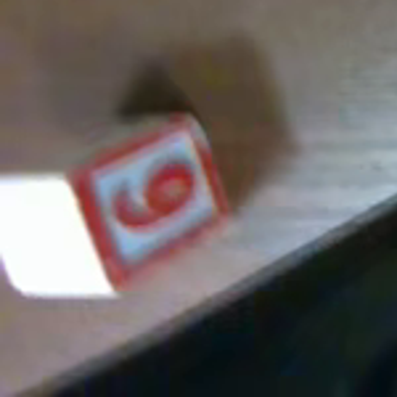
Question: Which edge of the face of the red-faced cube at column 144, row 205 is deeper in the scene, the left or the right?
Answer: right

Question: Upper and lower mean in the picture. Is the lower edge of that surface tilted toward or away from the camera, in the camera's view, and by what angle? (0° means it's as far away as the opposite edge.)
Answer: 2° away

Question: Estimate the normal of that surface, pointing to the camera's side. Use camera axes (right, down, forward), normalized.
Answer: [0.60, 0.02, -0.80]

